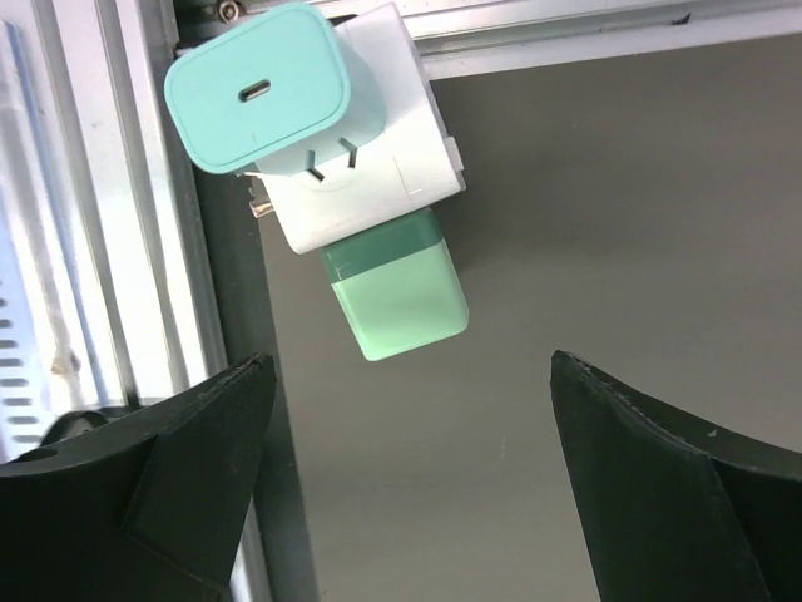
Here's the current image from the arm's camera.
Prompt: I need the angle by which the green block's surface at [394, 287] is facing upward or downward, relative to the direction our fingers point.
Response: upward by 34°

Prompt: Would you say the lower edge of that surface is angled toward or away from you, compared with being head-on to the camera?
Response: away from me

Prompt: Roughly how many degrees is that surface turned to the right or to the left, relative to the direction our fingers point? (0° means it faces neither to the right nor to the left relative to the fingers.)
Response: to the left by 5°

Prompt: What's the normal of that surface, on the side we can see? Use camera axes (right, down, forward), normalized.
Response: (-0.11, 0.27, -0.96)

